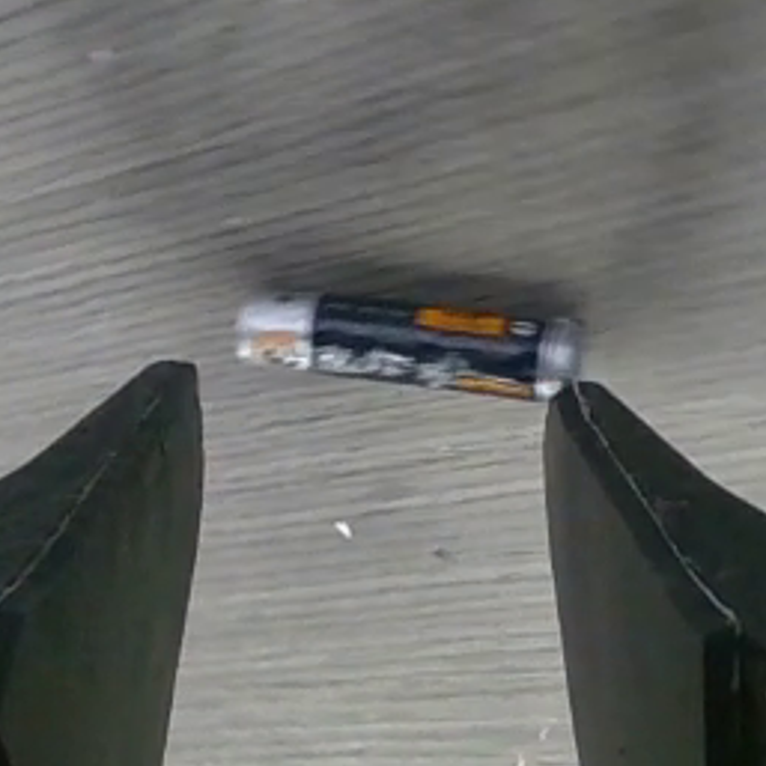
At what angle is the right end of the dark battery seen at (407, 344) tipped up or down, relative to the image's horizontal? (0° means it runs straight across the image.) 7 degrees down
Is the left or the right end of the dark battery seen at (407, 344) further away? Left
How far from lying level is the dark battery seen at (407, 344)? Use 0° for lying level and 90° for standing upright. 4 degrees
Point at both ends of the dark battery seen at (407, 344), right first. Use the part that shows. (579, 364) and (235, 324)
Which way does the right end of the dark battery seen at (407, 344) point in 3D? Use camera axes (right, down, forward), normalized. (0.98, 0.12, -0.17)
